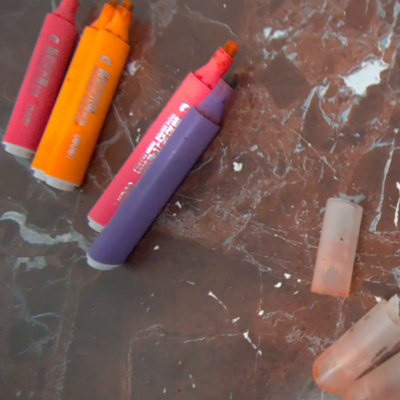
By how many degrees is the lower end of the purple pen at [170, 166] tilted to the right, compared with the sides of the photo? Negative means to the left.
-35

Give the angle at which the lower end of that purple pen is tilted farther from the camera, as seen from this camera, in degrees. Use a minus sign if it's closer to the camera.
17

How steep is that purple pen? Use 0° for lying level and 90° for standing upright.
1 degree

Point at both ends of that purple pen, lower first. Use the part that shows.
[98, 269] and [235, 75]

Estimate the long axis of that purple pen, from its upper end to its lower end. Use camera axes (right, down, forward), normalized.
[-0.53, 0.79, 0.30]

